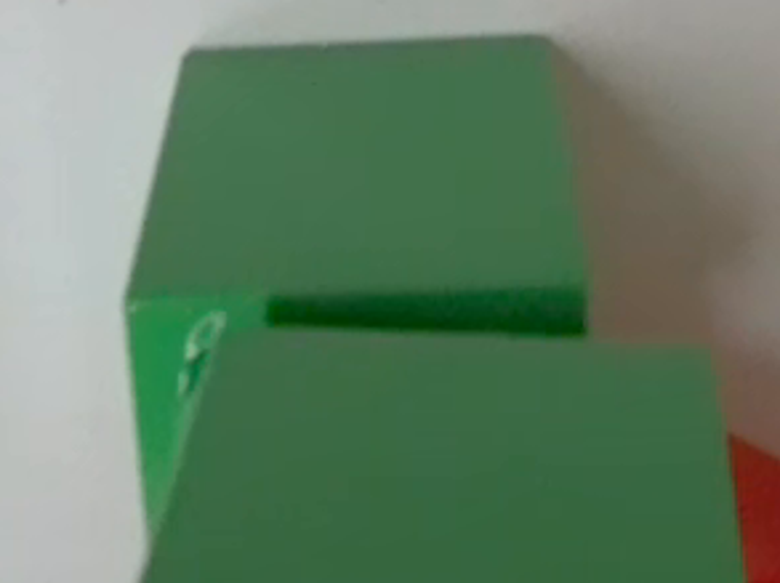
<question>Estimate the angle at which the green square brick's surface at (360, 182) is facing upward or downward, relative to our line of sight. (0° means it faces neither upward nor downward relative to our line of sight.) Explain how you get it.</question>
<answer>Normal (right, down, forward): x=0.01, y=-0.78, z=-0.62
Result: 55° up</answer>
